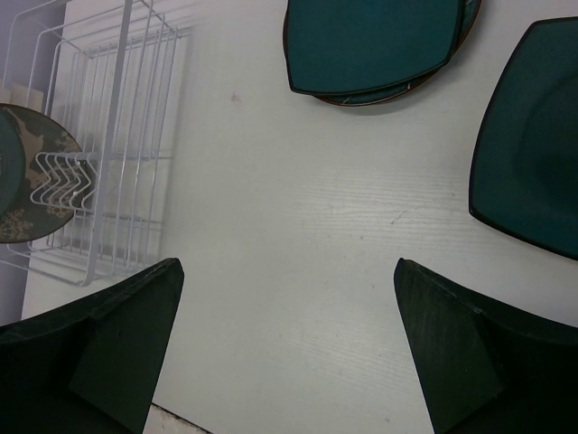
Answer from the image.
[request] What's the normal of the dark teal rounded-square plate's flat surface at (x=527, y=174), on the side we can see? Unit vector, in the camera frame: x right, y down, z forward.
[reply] (-0.44, -0.12, -0.89)
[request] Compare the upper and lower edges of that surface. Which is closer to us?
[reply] The lower edge
